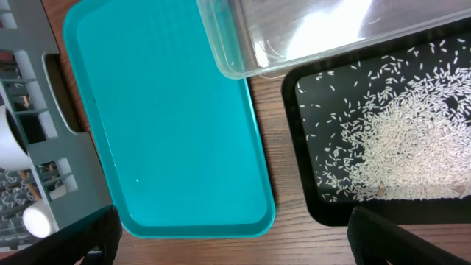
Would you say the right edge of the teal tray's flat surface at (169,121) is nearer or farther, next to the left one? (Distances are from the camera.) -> nearer
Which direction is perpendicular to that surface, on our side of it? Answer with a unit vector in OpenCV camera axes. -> (-0.35, 0.19, -0.92)
